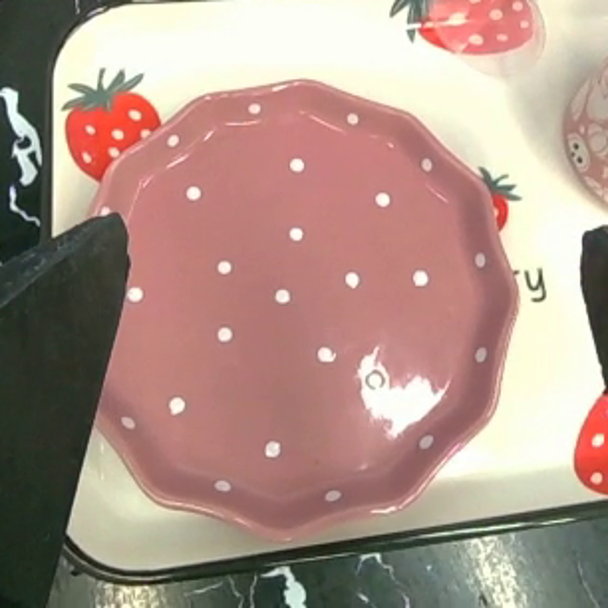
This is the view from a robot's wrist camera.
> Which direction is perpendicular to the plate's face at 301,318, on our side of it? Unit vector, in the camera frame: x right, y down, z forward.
[0.04, -0.16, -0.99]
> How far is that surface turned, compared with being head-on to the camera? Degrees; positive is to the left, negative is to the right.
-2
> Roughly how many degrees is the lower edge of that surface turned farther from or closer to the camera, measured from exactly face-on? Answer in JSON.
{"direction": "closer", "degrees": 8}
